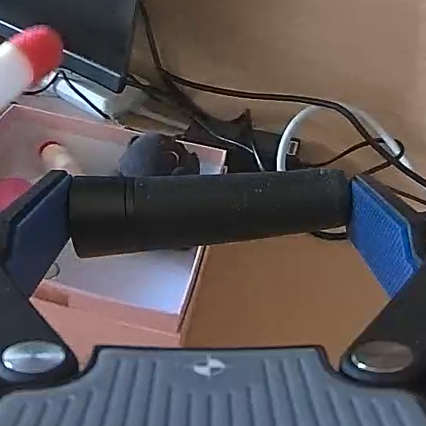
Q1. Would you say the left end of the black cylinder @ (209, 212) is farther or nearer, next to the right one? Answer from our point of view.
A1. Nearer.

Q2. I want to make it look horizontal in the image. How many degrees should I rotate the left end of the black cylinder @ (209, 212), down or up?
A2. Turn it up by 5 degrees.

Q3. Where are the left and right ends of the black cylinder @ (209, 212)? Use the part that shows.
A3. (69, 221) and (350, 196)

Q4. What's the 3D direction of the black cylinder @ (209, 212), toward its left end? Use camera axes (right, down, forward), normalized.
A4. (-0.98, 0.09, -0.15)

